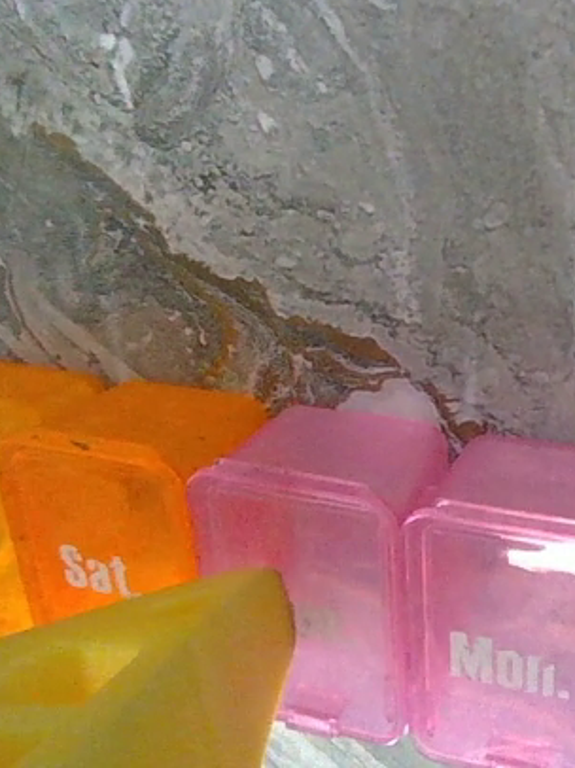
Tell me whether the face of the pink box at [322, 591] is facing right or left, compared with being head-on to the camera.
Left
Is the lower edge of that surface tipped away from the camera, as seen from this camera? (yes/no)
Yes
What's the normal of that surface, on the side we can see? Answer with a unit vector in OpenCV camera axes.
[-0.50, 0.38, -0.78]
